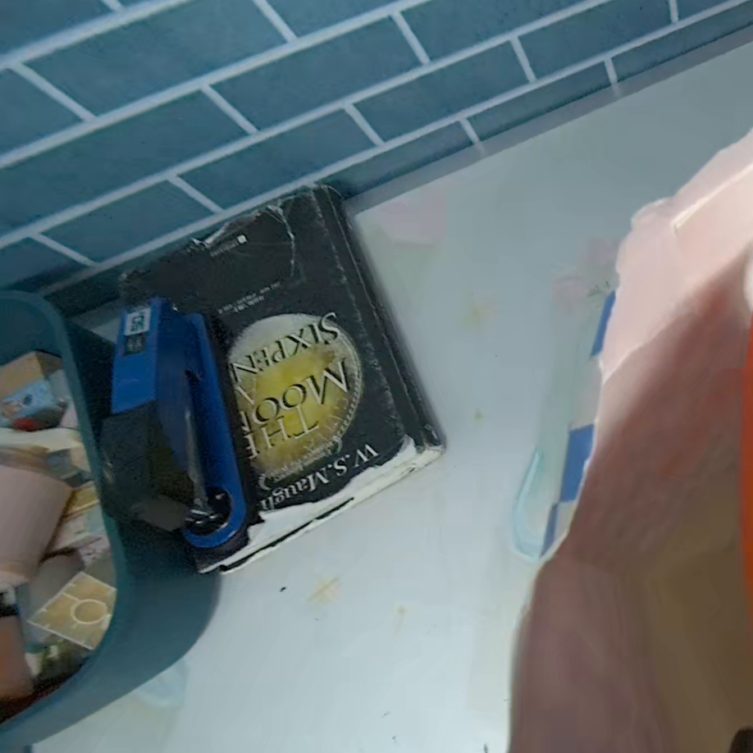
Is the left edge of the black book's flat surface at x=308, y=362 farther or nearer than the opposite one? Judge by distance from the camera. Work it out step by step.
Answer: Normal (right, down, forward): x=-0.55, y=-0.34, z=-0.77
Result: Farther.
